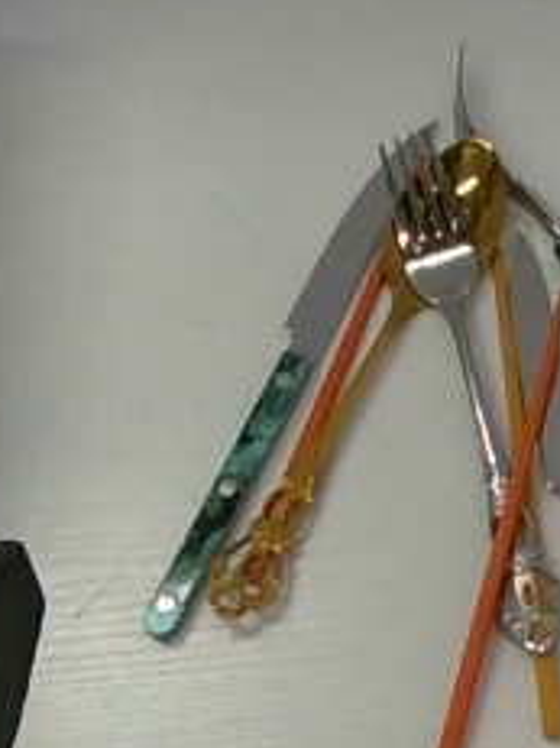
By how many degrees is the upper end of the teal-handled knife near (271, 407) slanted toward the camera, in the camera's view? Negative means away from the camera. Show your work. Ends: upper (385, 181); lower (156, 639)
Axis, lower to upper (right, down, forward): (0.41, -0.82, 0.39)
Result: -22
